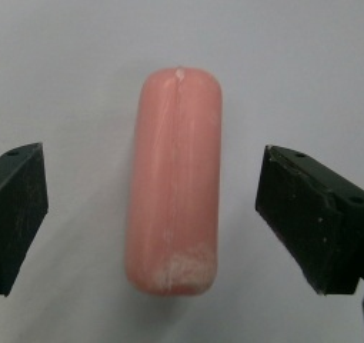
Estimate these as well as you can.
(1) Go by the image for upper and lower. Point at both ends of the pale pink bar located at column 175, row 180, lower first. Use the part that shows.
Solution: column 169, row 295 and column 180, row 67
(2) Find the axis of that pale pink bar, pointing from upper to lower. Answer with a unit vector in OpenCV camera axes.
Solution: [-0.04, 0.97, -0.23]
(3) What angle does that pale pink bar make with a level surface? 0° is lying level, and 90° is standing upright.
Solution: 1 degree
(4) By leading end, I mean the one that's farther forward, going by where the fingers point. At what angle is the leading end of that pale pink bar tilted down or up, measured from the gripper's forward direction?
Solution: 60 degrees up
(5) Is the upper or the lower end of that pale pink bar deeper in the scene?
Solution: The upper end
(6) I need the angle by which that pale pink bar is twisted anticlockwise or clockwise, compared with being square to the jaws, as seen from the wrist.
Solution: 5 degrees clockwise
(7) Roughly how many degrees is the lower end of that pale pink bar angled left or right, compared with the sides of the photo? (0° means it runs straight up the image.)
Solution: 3 degrees left
